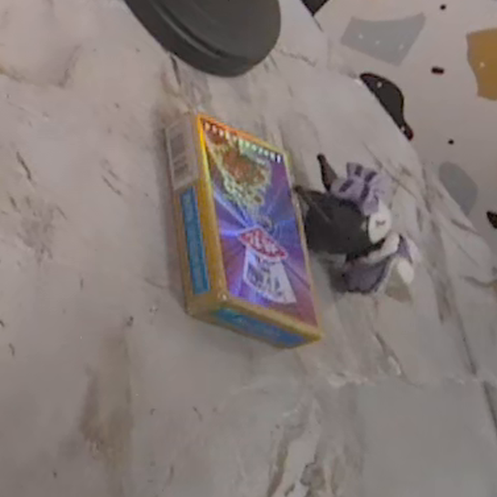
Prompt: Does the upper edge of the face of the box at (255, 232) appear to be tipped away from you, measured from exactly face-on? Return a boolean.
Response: true

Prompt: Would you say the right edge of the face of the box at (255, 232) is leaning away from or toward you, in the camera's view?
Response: away

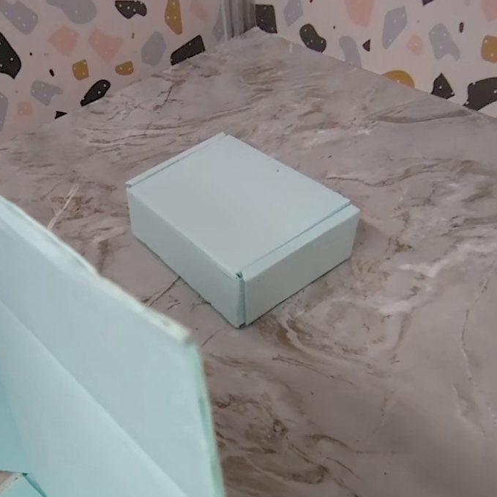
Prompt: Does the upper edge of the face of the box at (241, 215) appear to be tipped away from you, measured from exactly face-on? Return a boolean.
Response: true

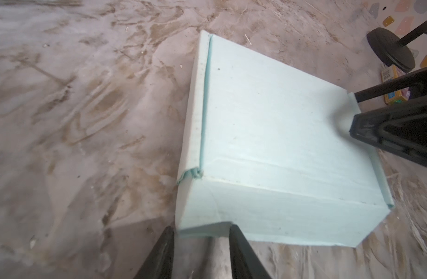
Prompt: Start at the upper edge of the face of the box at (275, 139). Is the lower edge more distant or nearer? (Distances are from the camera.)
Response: nearer

